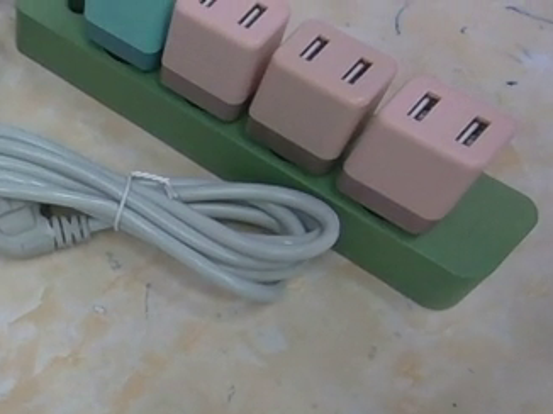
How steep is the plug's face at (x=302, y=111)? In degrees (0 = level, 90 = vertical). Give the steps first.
Normal (right, down, forward): x=-0.54, y=0.62, z=-0.57
Up: x=0.22, y=-0.52, z=-0.83
Result: 88°
